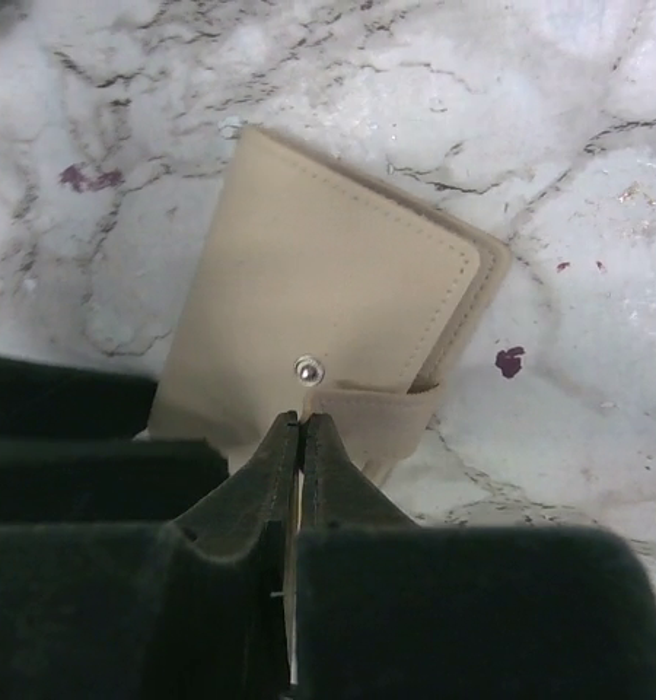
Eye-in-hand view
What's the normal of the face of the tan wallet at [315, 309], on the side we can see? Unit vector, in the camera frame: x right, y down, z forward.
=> x=-0.44, y=0.20, z=-0.87
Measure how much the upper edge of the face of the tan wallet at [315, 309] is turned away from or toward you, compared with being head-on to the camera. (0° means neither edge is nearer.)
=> toward me by 9 degrees
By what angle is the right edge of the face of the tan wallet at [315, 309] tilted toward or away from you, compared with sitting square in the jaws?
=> toward me by 25 degrees
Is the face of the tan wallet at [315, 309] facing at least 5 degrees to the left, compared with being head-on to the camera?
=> yes
